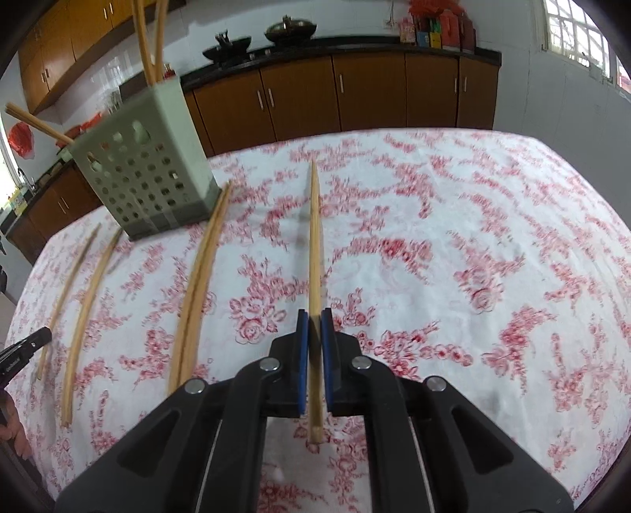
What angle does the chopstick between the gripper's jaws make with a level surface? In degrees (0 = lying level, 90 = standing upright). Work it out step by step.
Ends: lower (315,443); upper (314,160)
Axis, upper to lower (right, down, forward): x=0.00, y=0.73, z=-0.68
Up: x=-0.13, y=-0.66, z=-0.74
Result: 2 deg
